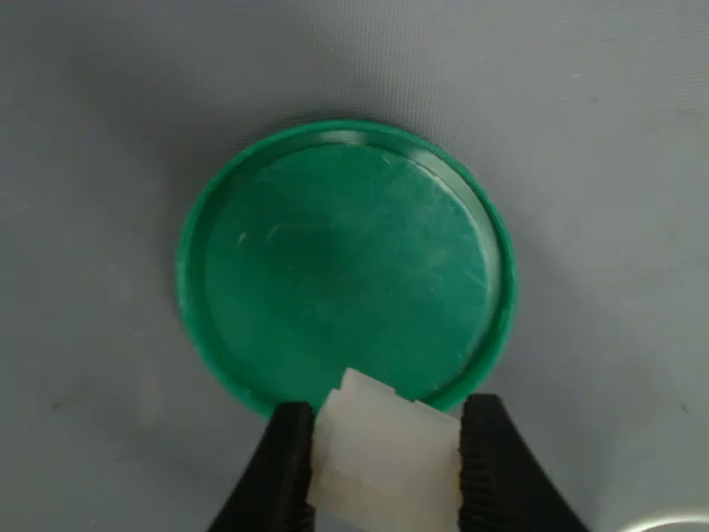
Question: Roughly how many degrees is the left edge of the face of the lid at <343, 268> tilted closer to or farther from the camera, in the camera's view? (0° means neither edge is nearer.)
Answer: Farther from the camera by 5 degrees.

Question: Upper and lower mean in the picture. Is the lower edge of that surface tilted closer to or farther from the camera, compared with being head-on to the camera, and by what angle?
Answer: Farther from the camera by 22 degrees.

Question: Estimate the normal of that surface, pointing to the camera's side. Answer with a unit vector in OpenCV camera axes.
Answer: x=-0.07, y=0.37, z=-0.92

